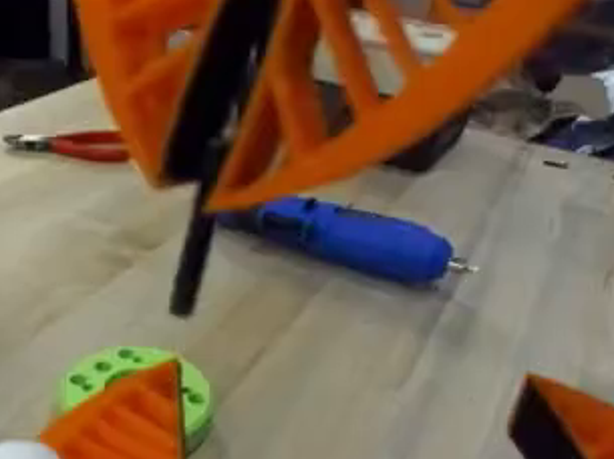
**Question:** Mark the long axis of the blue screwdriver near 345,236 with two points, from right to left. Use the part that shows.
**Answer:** 476,268 and 221,206

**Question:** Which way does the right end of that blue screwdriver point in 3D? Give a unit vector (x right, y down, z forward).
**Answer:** x=0.93, y=0.24, z=-0.29

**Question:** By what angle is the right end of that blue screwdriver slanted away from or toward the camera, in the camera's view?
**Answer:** toward by 15 degrees

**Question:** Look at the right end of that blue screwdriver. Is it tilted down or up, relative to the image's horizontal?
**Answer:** down

